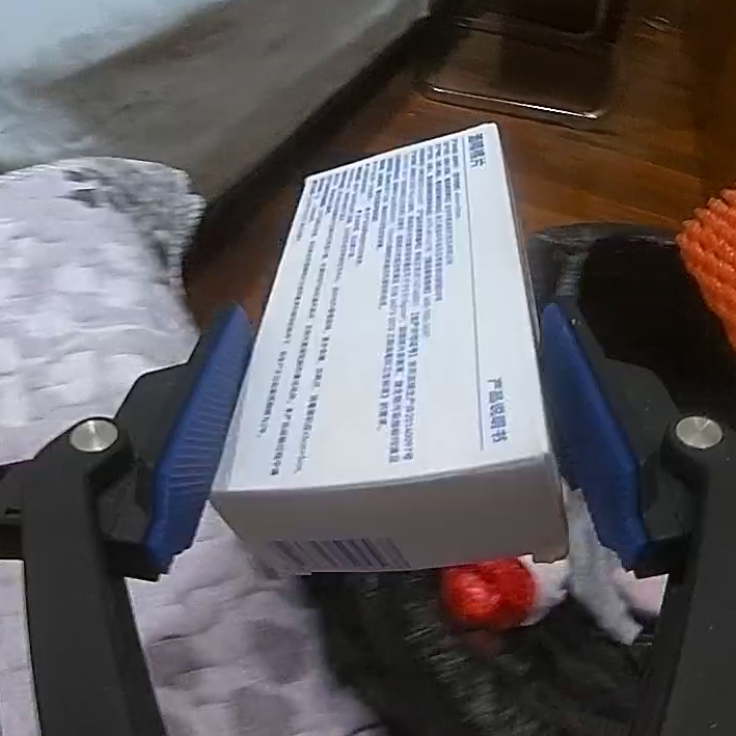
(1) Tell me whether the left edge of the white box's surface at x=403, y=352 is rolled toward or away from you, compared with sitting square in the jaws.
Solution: Away from me.
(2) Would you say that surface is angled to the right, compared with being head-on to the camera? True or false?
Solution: False.
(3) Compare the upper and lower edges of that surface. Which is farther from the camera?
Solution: The upper edge.
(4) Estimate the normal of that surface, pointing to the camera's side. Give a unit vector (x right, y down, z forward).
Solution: x=-0.31, y=-0.65, z=-0.70
